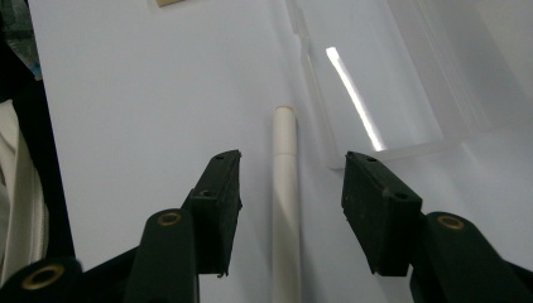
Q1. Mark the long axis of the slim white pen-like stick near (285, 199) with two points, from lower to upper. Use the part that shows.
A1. (287, 302) and (284, 106)

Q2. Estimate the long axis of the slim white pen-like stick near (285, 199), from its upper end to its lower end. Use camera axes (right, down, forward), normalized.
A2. (-0.01, 0.94, -0.33)

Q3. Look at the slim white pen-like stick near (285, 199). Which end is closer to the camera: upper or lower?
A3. lower

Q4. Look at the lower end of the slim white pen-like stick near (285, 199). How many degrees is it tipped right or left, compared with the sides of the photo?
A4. right by 1°

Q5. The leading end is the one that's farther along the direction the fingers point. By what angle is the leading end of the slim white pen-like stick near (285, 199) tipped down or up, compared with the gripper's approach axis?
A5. up by 53°

